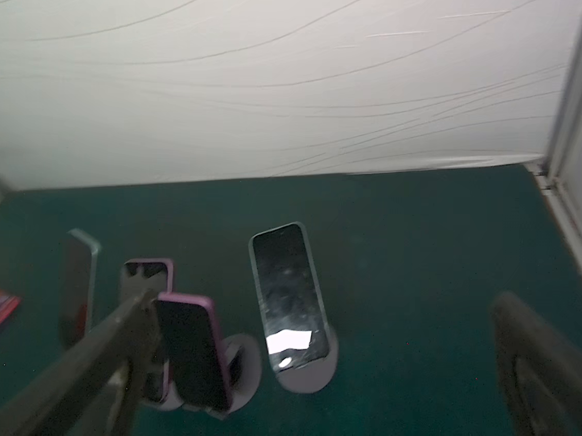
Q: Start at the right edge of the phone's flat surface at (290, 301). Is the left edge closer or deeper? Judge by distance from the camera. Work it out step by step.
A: Normal (right, down, forward): (-0.15, -0.07, -0.99)
Result: deeper
